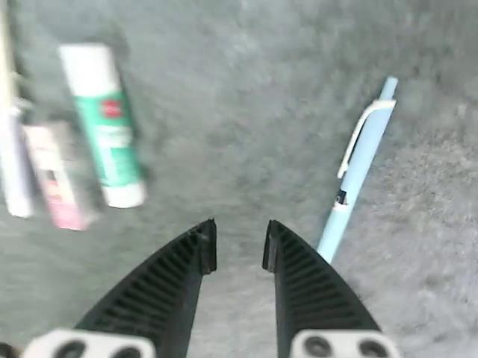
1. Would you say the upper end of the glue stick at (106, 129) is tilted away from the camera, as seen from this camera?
No.
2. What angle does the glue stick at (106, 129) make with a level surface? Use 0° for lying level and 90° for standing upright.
1°.
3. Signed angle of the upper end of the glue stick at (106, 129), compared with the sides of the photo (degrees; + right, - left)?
-16
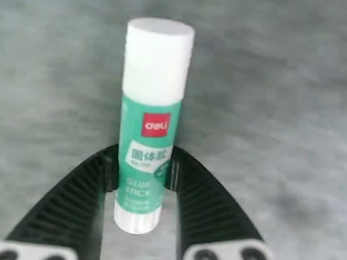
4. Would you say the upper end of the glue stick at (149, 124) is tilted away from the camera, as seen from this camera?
No.
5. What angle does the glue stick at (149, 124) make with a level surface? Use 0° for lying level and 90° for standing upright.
1°.
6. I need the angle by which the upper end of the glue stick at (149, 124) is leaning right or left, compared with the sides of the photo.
7° right.
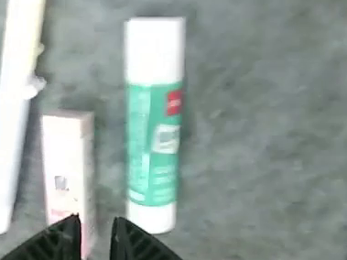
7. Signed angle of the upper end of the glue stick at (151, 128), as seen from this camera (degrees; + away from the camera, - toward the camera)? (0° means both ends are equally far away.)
-15
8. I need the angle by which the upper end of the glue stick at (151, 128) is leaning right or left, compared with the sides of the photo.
1° right.
